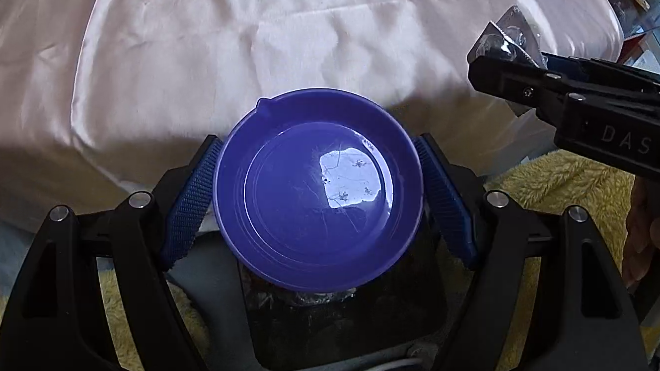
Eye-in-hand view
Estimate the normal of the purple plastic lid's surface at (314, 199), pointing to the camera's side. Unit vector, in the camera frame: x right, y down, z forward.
(0.04, -0.28, -0.96)
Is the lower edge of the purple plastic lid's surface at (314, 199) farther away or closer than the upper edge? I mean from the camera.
closer
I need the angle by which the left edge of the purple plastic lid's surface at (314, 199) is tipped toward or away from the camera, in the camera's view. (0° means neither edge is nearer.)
0°
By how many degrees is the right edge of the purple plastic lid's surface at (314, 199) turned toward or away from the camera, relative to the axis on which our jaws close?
0°
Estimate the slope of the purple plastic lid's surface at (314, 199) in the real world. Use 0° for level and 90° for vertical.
9°
